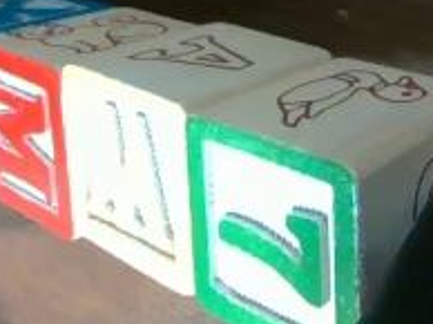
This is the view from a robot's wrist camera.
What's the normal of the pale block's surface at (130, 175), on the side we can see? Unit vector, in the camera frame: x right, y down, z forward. [-0.76, 0.29, -0.58]
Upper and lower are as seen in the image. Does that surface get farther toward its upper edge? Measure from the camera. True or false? False
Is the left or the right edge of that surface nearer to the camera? The right edge
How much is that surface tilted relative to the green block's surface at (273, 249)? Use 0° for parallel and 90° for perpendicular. 3 deg
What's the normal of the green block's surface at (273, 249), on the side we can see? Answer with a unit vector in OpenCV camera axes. [-0.73, 0.32, -0.60]
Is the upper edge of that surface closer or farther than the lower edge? Closer
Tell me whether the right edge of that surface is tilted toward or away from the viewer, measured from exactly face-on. Toward the viewer
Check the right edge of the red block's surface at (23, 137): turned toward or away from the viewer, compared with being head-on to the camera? Toward the viewer
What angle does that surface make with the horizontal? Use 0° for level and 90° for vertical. 12 deg
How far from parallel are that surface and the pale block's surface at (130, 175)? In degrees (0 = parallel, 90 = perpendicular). 0 deg
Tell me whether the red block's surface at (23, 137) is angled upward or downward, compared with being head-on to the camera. Downward
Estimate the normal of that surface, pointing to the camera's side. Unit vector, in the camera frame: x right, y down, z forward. [-0.77, 0.29, -0.58]
